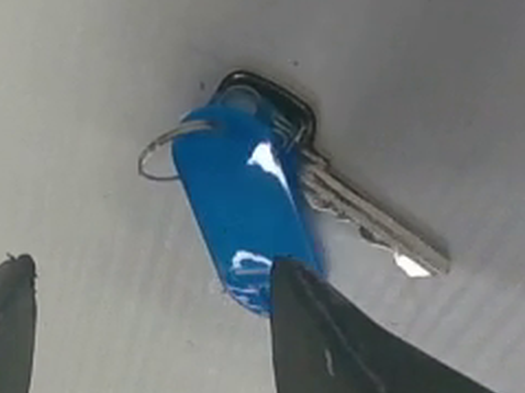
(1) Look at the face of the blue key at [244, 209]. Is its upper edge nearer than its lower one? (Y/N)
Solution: Y
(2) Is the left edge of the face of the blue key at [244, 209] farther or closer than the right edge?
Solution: farther
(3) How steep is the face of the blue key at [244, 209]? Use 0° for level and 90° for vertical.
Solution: 5 deg
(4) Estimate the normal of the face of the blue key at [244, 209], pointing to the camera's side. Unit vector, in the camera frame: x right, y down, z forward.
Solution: (-0.29, 0.51, -0.81)
